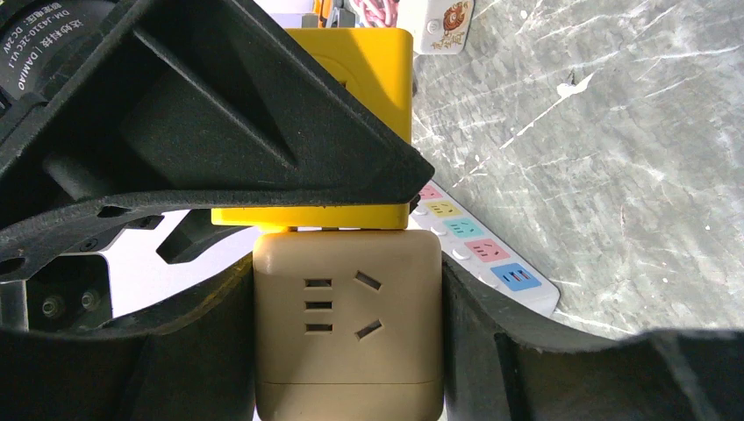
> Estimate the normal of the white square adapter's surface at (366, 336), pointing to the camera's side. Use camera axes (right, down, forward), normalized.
(-0.02, -0.05, -1.00)
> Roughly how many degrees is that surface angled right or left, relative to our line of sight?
2° left
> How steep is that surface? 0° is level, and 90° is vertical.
69°
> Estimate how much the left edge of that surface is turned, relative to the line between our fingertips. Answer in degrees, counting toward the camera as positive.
-1
